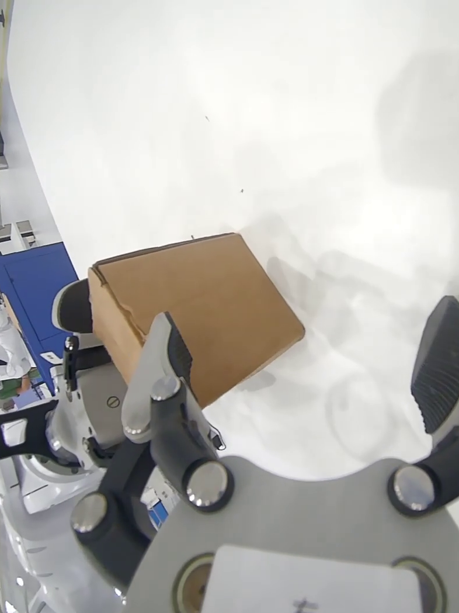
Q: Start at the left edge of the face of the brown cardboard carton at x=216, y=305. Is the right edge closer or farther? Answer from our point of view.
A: farther
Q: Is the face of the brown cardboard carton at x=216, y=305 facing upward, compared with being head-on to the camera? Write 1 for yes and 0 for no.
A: 1
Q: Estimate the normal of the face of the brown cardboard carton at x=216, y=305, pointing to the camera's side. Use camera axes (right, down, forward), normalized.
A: [0.36, -0.40, -0.85]
